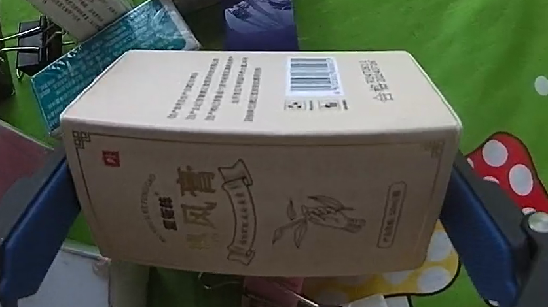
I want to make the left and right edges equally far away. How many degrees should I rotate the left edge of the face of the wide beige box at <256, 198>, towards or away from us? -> Turn it towards us by 5°
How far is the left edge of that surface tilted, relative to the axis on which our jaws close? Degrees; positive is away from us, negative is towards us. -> 4
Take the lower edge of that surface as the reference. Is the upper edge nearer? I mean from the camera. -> Yep
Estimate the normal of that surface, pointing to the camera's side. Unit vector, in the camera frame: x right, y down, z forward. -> x=-0.03, y=0.52, z=-0.85
